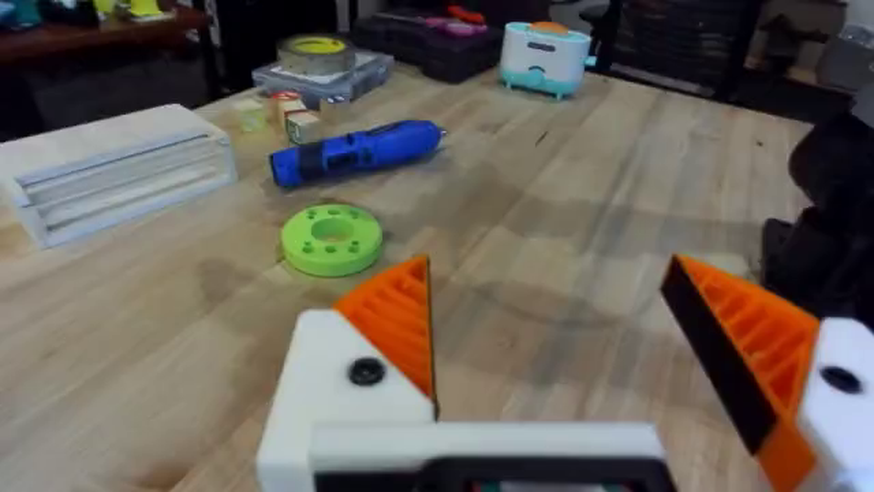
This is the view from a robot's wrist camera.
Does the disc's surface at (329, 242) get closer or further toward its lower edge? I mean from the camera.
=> closer
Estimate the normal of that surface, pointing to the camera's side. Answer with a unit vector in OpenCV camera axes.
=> (0.08, -0.78, -0.62)
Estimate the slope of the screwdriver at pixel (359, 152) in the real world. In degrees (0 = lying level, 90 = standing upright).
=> 4°
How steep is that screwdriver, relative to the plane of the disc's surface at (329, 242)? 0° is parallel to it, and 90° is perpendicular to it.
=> 4°
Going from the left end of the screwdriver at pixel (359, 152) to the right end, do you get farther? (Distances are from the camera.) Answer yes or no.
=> yes
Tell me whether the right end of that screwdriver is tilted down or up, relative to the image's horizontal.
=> up
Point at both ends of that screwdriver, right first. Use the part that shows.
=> (444, 132) and (271, 173)
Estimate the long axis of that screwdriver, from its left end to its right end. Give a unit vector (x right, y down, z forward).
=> (0.88, -0.29, 0.38)
